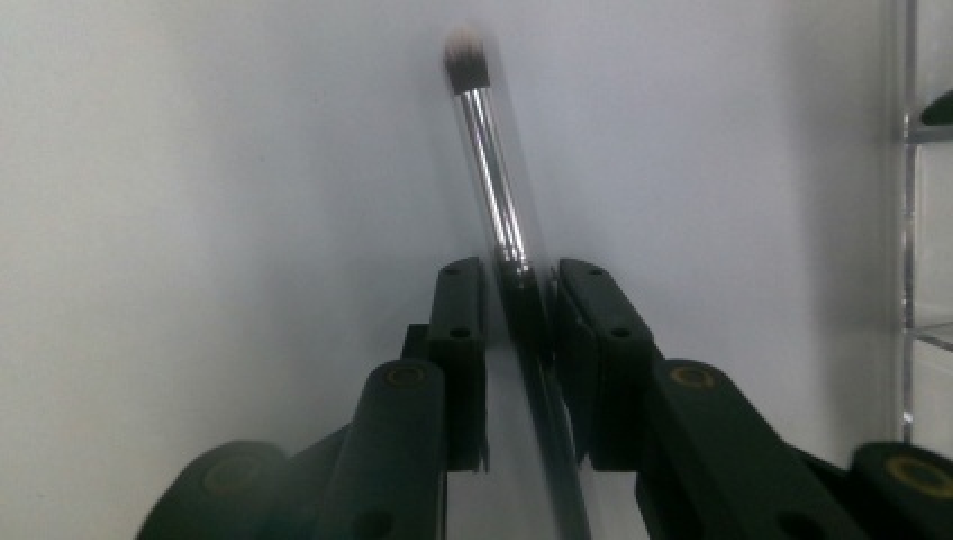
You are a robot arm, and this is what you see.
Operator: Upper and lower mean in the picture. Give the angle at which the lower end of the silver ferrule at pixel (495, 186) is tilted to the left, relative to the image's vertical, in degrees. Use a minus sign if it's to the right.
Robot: -14
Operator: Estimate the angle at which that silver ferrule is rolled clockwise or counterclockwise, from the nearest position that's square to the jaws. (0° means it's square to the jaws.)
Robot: CCW by 15°
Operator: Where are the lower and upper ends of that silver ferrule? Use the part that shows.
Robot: (518, 278) and (471, 89)
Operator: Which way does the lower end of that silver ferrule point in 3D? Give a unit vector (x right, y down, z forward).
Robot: (0.25, 0.96, 0.16)
